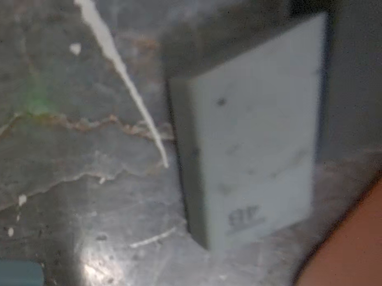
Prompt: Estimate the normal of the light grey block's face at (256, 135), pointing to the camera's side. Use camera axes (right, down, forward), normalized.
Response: [0.62, 0.22, -0.76]

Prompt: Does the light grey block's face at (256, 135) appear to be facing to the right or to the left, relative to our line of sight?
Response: To the right

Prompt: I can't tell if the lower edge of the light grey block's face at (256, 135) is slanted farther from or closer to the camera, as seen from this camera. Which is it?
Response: Farther from the camera

